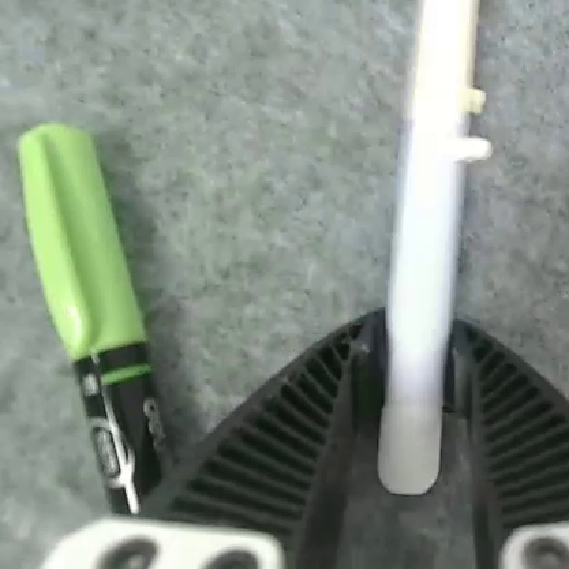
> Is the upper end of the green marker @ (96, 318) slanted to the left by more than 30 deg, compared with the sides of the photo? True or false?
False.
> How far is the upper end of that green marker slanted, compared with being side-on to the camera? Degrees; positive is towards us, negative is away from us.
-5
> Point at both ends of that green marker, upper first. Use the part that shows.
(41, 125) and (150, 507)
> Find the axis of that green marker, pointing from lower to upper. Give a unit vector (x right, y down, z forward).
x=-0.28, y=-0.96, z=0.05
